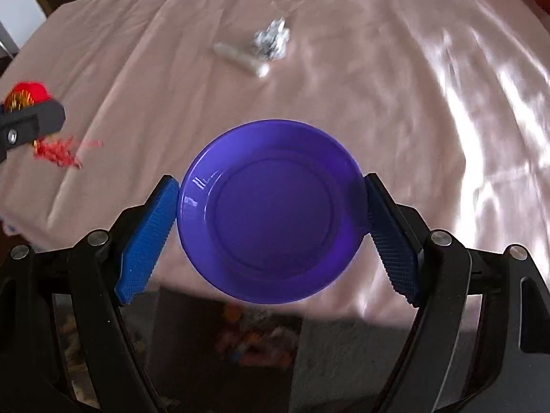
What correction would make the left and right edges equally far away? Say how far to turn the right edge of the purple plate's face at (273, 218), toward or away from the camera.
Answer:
turn it away from the camera by 5 degrees
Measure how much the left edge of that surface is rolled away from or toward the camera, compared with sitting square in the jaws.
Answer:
away by 7 degrees
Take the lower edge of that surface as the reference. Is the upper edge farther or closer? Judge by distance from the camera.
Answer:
farther
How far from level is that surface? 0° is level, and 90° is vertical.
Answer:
7 degrees
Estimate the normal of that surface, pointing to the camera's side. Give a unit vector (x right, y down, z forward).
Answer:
(-0.09, -0.23, -0.97)
